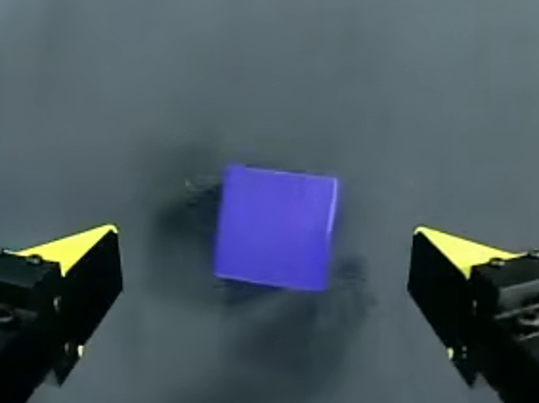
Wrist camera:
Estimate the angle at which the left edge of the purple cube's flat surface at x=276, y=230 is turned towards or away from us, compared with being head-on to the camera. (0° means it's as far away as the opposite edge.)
3° away from us
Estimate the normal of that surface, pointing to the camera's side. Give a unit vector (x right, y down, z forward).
(-0.07, 0.00, -1.00)
